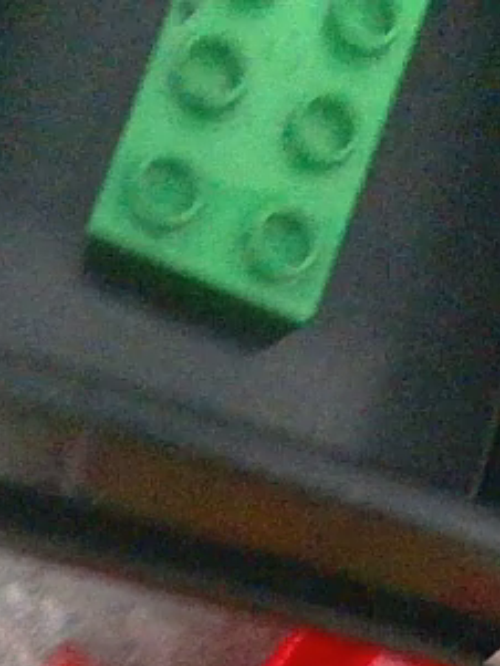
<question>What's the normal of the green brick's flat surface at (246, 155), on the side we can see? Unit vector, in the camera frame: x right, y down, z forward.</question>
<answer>[0.21, -0.12, -0.97]</answer>
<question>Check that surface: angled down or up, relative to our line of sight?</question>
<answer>Up.</answer>
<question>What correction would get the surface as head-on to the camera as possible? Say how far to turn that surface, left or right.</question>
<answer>Turn it 13° left.</answer>
